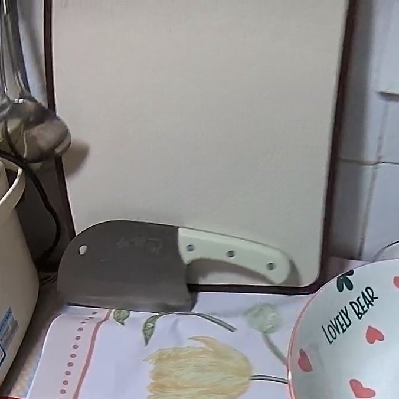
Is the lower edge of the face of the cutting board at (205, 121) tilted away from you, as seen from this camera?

Yes

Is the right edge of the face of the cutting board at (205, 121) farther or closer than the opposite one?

Closer

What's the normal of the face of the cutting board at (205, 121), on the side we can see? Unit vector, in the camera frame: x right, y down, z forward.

(-0.24, 0.37, -0.90)

